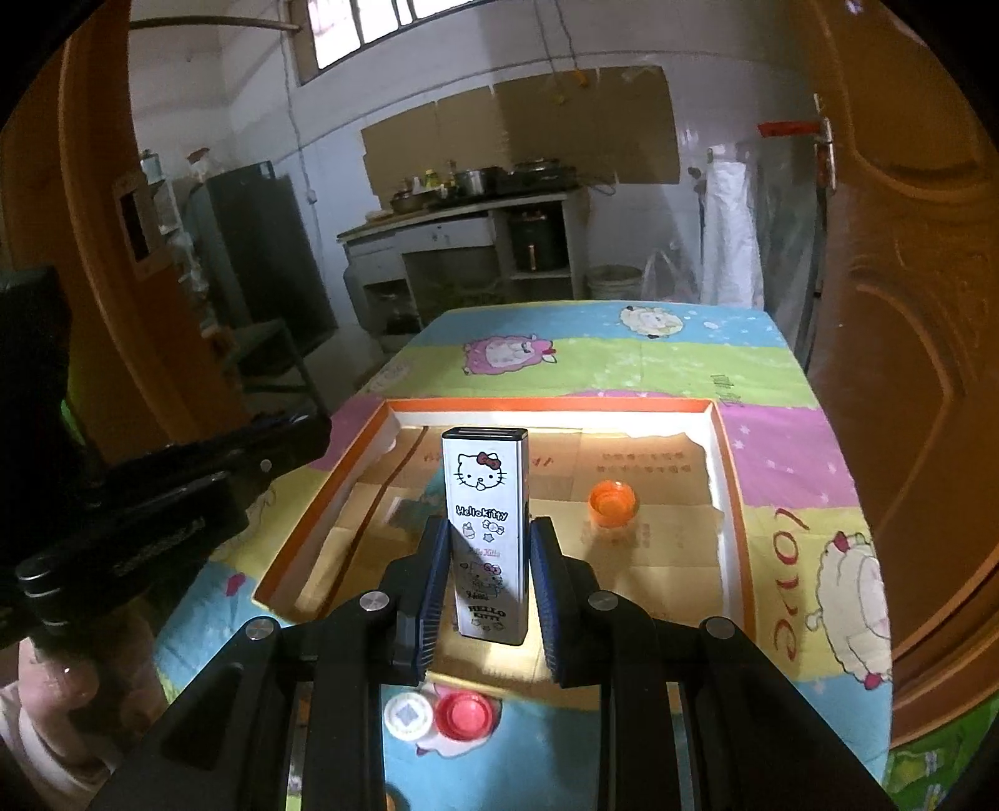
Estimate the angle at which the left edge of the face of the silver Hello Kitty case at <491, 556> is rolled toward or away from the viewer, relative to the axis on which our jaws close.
Away by 17 deg
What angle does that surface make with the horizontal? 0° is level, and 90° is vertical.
54 deg
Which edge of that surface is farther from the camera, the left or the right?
Left
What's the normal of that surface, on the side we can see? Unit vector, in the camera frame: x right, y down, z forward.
x=-0.28, y=-0.01, z=-0.96
